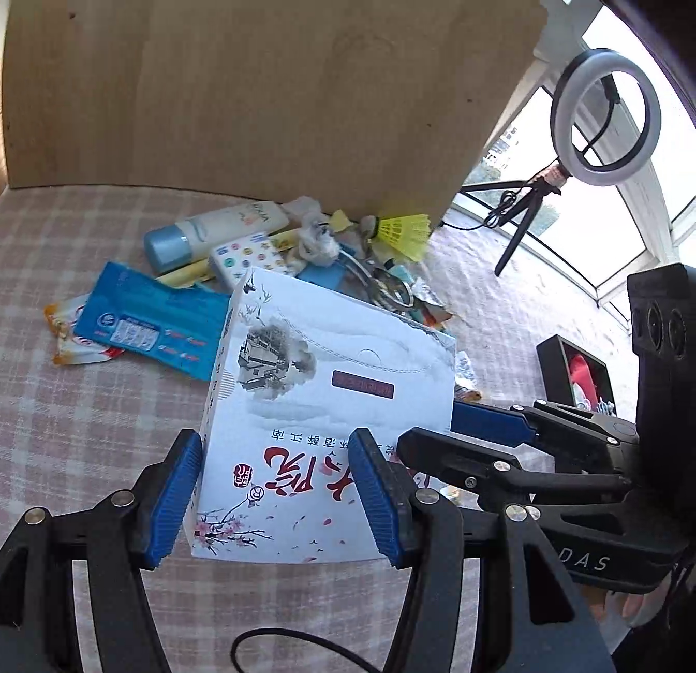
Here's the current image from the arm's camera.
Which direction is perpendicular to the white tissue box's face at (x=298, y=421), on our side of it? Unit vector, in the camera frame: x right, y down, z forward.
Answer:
[0.49, -0.22, -0.84]
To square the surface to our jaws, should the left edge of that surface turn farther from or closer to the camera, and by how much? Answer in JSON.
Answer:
{"turn": "farther", "degrees": 16}
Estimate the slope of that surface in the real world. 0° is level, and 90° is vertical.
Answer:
13°
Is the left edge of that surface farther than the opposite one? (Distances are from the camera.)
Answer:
No
